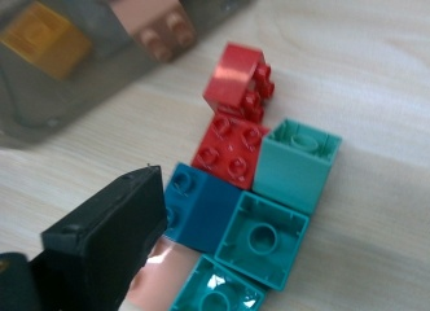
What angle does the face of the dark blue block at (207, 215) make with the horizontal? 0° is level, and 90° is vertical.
44 degrees.
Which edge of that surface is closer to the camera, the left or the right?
The left edge.
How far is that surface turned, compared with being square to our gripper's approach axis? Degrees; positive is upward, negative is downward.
14
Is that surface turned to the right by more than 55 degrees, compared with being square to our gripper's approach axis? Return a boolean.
False
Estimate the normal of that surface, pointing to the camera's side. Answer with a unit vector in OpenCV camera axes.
[0.36, 0.05, -0.93]
